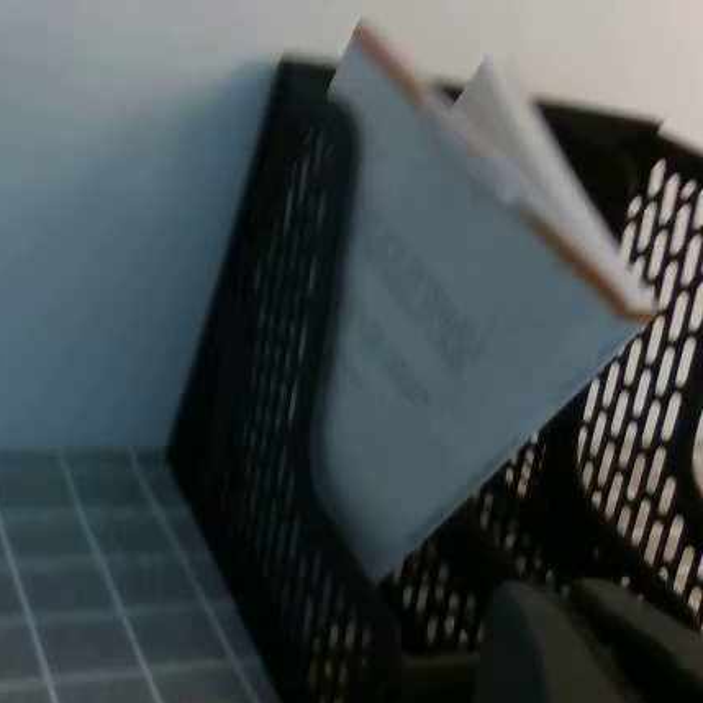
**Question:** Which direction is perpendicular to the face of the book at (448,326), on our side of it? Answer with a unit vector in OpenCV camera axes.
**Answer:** x=-0.78, y=0.02, z=-0.62

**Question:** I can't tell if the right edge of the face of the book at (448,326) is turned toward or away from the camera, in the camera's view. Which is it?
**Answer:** Toward

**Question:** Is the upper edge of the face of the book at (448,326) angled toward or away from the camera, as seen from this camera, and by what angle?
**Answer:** 0°

